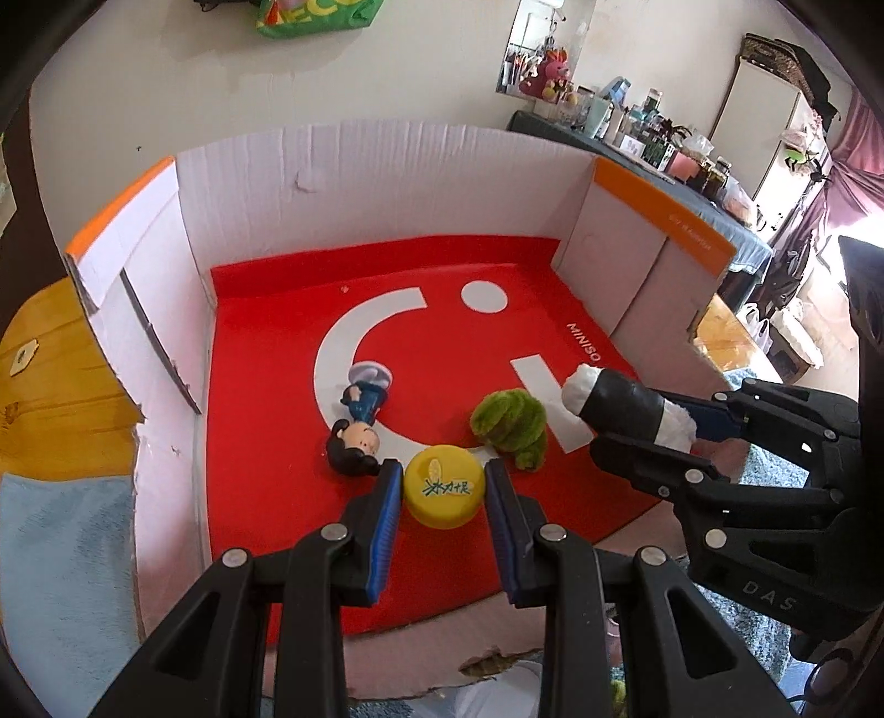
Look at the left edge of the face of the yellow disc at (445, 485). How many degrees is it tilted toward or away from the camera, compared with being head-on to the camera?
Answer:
2 degrees toward.
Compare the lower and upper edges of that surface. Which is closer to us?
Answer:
Lower.
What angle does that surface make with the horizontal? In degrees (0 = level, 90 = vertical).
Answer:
10 degrees.
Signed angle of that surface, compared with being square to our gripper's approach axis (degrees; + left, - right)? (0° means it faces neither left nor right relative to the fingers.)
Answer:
-1
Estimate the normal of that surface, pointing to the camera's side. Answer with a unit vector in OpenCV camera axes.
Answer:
[0.03, -0.55, -0.83]
